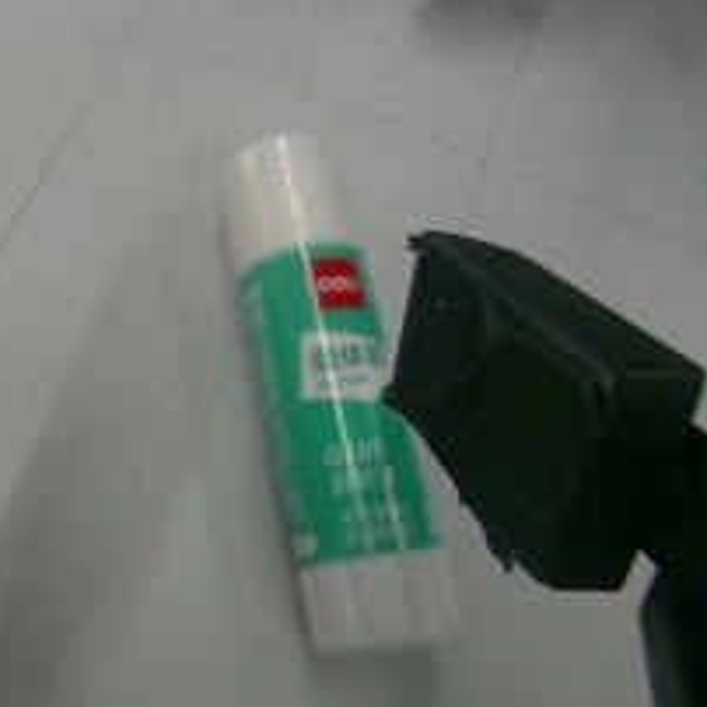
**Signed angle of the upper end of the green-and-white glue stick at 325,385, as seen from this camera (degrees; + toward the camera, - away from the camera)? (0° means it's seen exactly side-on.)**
-14

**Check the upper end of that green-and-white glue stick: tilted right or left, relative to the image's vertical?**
Left

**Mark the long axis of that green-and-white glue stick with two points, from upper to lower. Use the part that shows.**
259,142 and 393,645

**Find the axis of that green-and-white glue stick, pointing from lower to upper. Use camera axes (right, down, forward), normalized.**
[-0.25, -0.94, 0.25]

